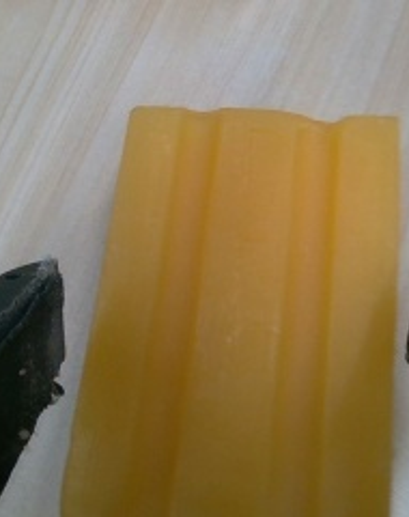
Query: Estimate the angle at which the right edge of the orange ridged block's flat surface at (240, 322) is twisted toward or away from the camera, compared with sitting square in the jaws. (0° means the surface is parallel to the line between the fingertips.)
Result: 6 degrees toward
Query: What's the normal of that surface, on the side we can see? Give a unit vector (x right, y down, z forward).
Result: (-0.10, -0.26, -0.96)
